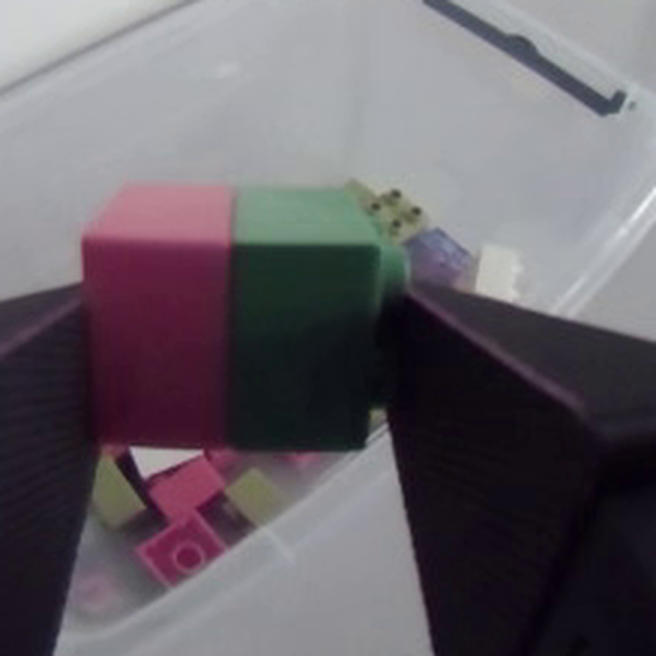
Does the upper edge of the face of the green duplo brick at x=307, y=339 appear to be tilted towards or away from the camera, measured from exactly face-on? Towards
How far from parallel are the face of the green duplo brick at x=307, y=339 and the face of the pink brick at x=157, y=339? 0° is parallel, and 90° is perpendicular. 2°
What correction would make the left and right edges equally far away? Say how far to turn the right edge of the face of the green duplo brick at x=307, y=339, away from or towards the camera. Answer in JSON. {"turn": "towards", "degrees": 4}
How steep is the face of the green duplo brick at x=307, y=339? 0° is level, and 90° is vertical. 52°
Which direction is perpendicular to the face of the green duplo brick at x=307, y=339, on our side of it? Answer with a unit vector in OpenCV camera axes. (0.09, 0.41, -0.91)
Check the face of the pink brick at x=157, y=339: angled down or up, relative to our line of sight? Down
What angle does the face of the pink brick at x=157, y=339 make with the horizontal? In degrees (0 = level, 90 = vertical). 52°
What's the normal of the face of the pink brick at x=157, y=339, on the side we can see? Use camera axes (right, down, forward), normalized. (0.12, 0.41, -0.91)
